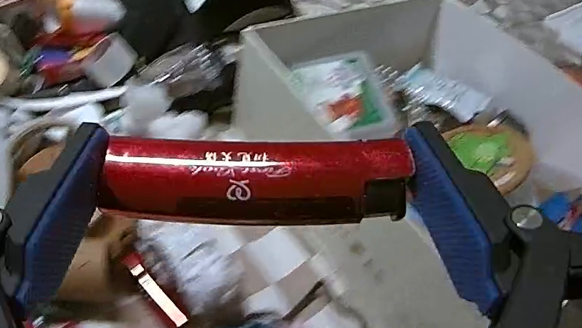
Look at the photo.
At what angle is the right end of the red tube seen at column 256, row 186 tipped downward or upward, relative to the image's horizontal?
Up by 1°.

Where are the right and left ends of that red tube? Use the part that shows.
column 415, row 175 and column 97, row 180

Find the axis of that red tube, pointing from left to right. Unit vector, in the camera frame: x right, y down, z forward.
(1.00, -0.03, 0.04)

